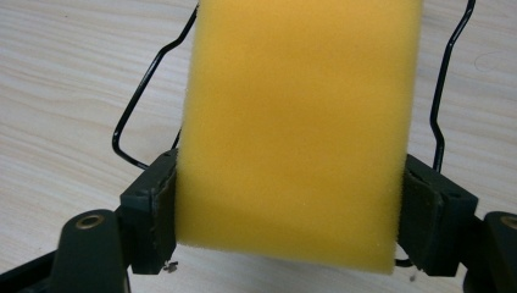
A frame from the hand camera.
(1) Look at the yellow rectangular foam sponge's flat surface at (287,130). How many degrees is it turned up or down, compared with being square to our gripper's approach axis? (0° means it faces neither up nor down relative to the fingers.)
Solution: 17 degrees up
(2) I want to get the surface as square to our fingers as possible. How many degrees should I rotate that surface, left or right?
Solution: turn it 3 degrees right
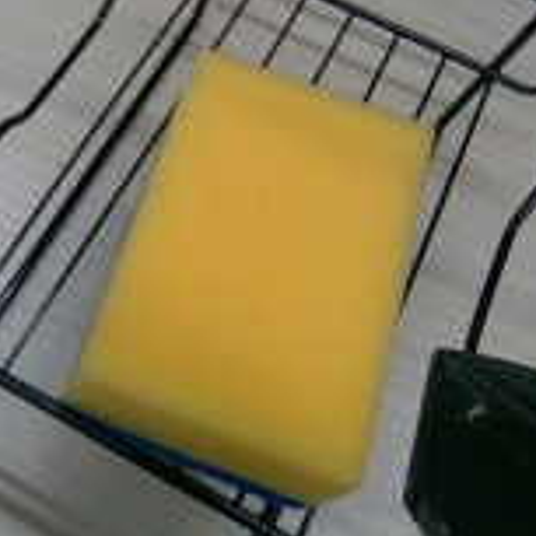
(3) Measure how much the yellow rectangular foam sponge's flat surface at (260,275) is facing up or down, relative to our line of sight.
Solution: 30 degrees up
